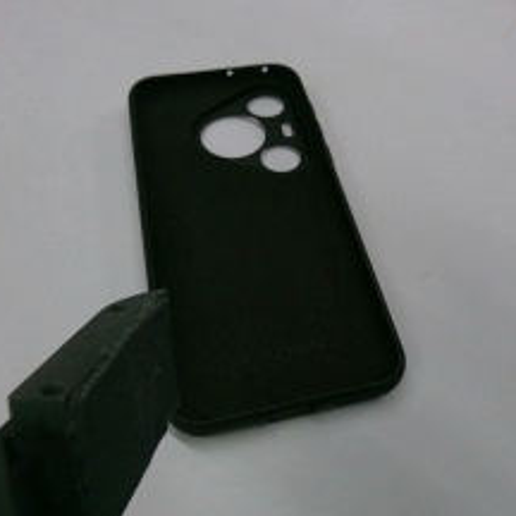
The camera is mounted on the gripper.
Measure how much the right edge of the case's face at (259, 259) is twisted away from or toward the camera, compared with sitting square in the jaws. 3° away
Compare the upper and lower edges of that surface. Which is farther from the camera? upper
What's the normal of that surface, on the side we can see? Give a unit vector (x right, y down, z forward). x=-0.04, y=-0.60, z=-0.80
